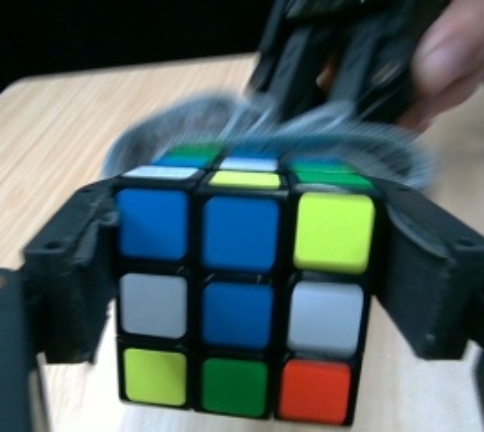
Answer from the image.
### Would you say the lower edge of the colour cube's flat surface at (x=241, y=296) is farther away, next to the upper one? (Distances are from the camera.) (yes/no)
yes

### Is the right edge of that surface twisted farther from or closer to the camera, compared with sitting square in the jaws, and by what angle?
closer to the camera by 4°

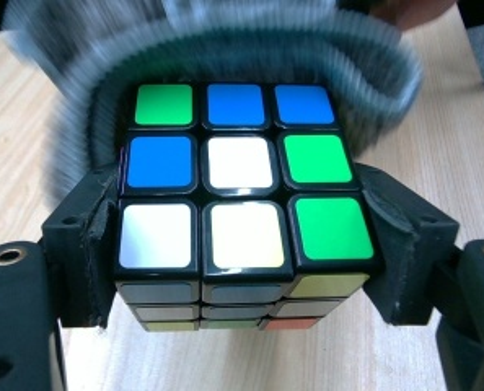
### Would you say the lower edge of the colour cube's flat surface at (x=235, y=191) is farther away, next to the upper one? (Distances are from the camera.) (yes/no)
no

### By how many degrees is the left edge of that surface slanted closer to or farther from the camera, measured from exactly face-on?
closer to the camera by 6°

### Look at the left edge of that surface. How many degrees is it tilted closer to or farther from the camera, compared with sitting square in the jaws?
closer to the camera by 1°

